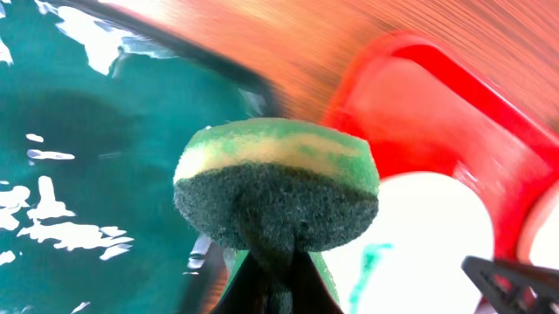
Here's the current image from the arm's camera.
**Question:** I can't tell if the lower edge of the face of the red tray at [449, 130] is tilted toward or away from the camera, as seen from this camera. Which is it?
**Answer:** Away.

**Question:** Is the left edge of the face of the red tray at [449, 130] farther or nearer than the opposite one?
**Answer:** Nearer.

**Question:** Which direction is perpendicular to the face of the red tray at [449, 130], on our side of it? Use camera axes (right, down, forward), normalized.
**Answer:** x=0.22, y=0.27, z=-0.94

